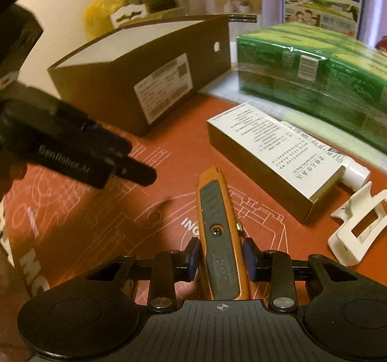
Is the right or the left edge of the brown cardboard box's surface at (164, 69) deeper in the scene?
Right.

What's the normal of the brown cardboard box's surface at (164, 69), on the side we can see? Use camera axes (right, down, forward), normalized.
x=0.79, y=0.40, z=-0.47

